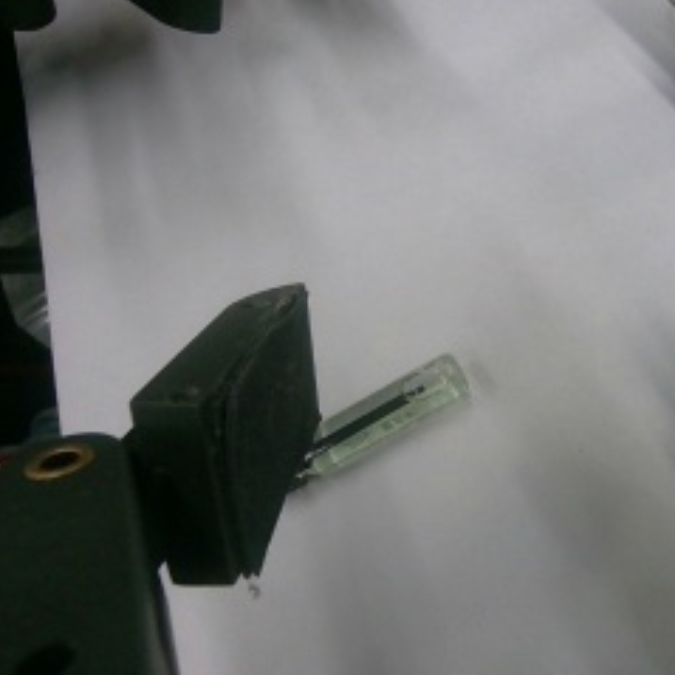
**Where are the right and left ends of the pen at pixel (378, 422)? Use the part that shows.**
(463, 369) and (289, 477)

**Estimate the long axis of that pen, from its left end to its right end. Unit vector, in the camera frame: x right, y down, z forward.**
(0.80, -0.53, -0.27)

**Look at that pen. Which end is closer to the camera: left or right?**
the right end

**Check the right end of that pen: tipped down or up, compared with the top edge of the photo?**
up

